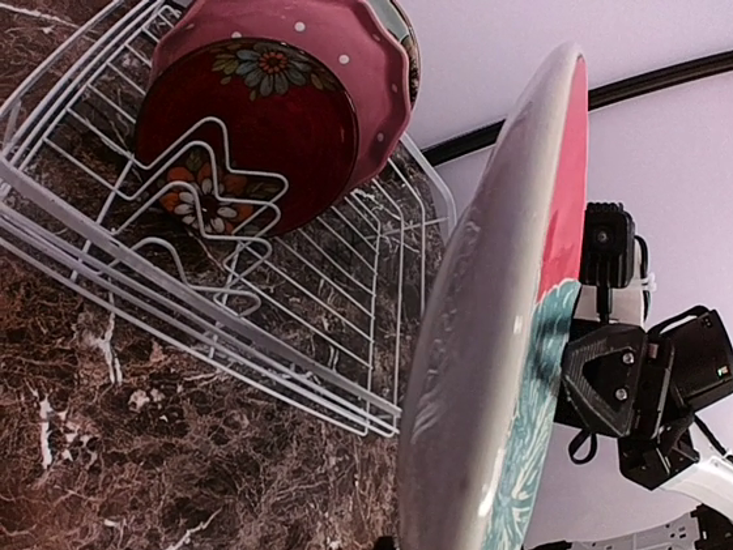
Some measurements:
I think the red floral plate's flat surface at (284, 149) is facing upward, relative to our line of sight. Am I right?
No.
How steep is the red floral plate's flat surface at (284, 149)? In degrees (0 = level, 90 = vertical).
70°.
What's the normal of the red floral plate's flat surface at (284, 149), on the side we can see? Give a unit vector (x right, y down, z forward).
[0.14, 0.62, -0.77]
